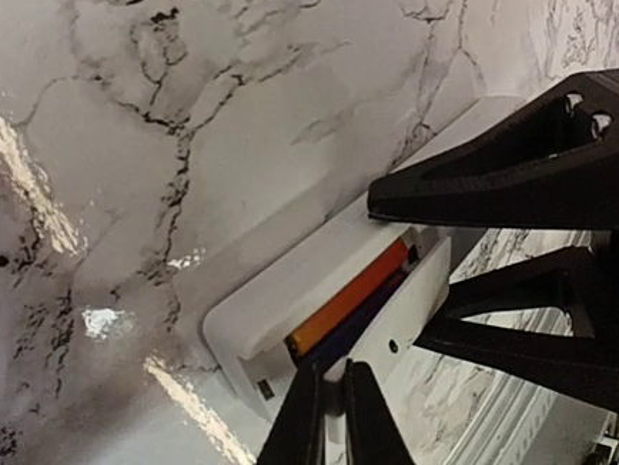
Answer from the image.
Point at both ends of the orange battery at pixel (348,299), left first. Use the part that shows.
(288,352) and (406,245)
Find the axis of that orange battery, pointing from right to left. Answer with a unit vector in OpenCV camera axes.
(-0.70, 0.54, -0.46)
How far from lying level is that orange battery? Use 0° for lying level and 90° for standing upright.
2 degrees
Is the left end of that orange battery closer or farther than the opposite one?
closer
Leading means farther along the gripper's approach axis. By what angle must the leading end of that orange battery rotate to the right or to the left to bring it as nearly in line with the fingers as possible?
turn it to the left by 43 degrees
